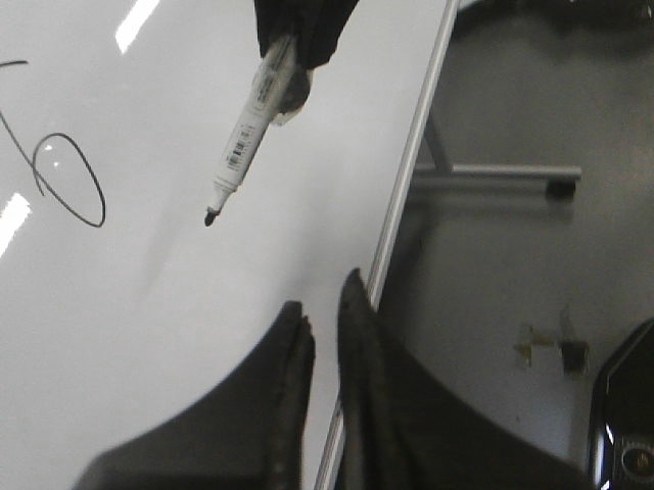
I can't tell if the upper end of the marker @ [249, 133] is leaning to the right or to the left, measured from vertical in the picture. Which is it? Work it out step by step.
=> Ends: upper [294, 38]; lower [204, 225]
Result: Right.
